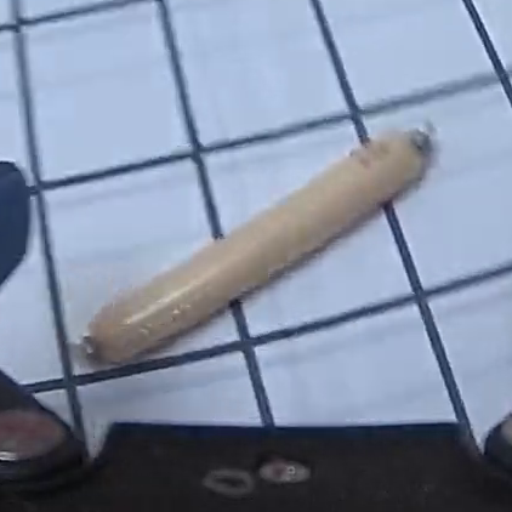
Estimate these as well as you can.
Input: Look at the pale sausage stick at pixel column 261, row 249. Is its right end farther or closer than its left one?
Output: farther
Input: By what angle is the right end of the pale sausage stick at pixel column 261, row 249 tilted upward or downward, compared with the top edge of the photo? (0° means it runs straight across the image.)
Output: up by 33 deg
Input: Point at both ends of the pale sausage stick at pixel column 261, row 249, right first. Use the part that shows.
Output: column 431, row 133 and column 86, row 359
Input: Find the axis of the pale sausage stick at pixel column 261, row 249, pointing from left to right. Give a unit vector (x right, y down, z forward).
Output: [0.82, -0.55, 0.15]
